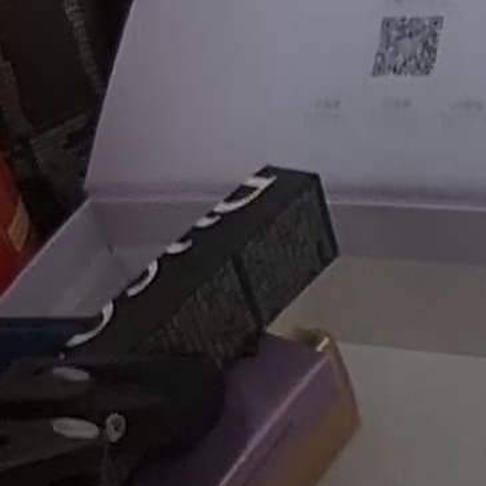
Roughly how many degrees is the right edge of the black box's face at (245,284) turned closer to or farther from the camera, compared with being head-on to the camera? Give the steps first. Normal (right, down, forward): (0.70, 0.22, -0.68)
Result: 47° farther.
